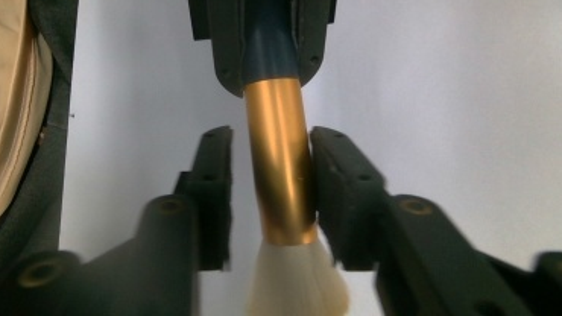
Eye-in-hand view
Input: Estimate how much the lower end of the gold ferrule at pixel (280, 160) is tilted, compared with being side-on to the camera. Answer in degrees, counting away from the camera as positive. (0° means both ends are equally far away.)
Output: 1
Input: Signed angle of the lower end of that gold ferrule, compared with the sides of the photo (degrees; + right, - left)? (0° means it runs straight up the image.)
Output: 6
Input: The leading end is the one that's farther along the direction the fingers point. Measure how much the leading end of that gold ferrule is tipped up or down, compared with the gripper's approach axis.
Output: 68 deg up.
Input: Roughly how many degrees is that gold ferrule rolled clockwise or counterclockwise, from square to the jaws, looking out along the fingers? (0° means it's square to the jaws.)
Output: 6 deg counterclockwise.
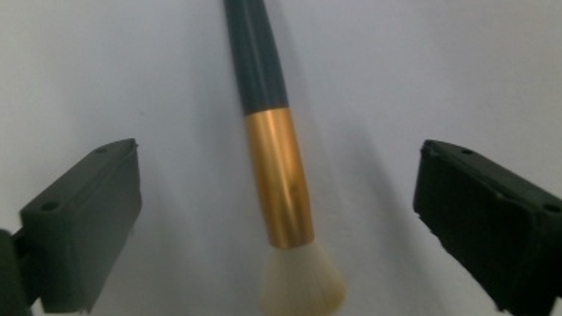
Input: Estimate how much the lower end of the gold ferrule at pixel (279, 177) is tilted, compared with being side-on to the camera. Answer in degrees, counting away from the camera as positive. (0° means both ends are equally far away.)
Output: 3
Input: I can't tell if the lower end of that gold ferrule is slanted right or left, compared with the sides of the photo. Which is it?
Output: Right.
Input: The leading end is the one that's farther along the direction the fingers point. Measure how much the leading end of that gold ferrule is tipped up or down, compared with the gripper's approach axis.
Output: 67 deg up.
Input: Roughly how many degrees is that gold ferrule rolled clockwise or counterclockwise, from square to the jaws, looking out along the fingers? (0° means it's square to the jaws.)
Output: 13 deg counterclockwise.
